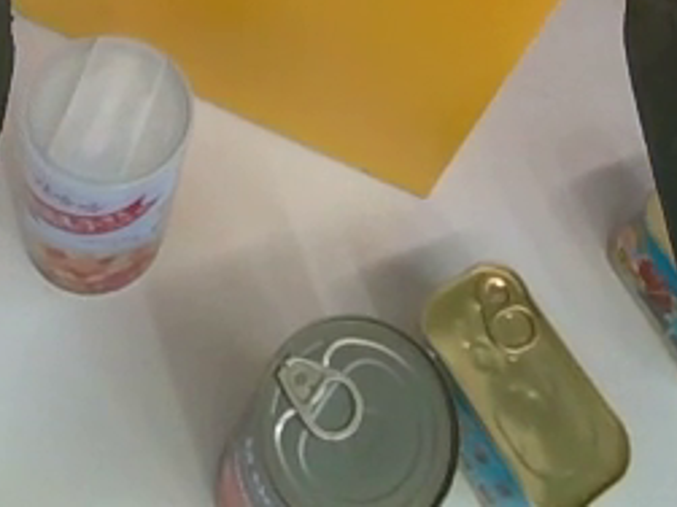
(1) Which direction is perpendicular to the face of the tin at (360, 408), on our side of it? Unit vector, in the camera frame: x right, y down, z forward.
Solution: (0.19, -0.32, -0.93)
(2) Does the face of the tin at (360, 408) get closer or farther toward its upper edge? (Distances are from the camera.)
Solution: Farther.
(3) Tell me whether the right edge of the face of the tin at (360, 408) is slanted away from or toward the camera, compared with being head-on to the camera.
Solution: Away.
